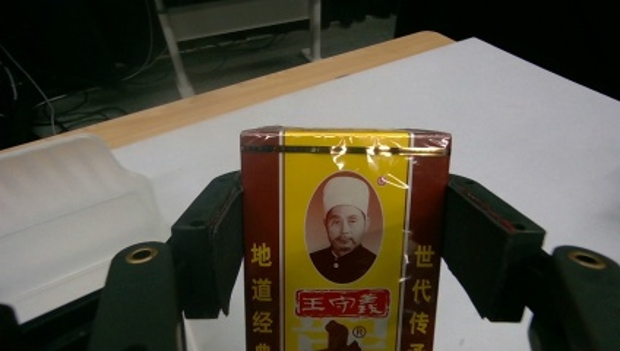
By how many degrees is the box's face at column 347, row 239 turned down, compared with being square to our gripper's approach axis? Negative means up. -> -11
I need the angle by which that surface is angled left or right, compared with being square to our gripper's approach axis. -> 0°.
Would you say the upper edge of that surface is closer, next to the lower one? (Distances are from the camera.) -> Yes.
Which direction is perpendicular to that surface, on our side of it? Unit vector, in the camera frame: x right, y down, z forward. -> (-0.01, 0.11, -0.99)
